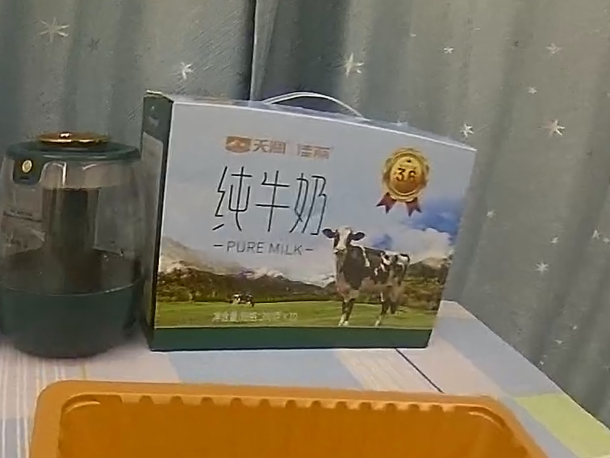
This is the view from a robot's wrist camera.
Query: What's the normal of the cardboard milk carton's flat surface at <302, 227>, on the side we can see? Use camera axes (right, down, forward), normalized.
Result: x=0.39, y=0.25, z=-0.89
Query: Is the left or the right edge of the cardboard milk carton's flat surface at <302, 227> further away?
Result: right
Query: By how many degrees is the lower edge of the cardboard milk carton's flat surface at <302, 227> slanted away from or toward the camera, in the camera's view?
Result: away by 16°
